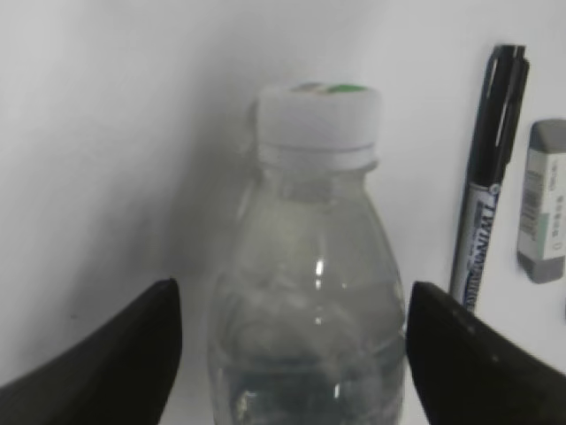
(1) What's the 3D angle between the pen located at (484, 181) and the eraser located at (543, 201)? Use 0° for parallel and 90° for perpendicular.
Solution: 10°
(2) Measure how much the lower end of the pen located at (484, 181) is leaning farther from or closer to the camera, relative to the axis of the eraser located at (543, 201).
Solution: 5° closer to the camera
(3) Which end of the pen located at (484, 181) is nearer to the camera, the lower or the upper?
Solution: The upper end
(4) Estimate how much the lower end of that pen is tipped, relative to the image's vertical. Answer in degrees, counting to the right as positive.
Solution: -11
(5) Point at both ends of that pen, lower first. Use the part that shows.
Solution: (460, 308) and (510, 45)
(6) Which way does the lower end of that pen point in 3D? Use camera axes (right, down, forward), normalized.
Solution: (-0.03, 0.93, 0.36)
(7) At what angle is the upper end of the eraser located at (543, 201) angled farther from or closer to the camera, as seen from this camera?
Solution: 22° closer to the camera
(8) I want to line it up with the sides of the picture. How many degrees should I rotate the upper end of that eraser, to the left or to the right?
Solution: Turn it 4° to the left
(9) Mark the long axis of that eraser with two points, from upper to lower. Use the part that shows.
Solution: (549, 119) and (538, 283)
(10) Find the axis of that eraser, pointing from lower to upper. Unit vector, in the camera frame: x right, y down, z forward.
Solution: (-0.14, -0.92, -0.37)
